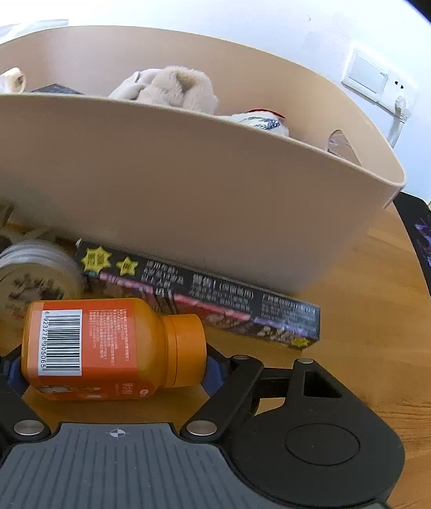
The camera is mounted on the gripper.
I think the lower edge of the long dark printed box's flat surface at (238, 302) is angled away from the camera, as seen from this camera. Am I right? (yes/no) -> no
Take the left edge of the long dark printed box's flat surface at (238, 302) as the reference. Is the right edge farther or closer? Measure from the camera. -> farther
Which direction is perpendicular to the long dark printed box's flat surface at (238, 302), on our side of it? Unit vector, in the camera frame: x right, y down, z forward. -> x=0.24, y=-0.58, z=-0.78
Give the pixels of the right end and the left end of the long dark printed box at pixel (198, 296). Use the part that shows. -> (320, 333) and (73, 257)
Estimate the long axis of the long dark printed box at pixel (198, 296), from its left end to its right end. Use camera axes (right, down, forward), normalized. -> x=0.95, y=0.28, z=0.11
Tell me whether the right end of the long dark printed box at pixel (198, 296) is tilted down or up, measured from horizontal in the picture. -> down
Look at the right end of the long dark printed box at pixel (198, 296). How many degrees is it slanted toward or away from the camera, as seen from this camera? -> 7° away from the camera
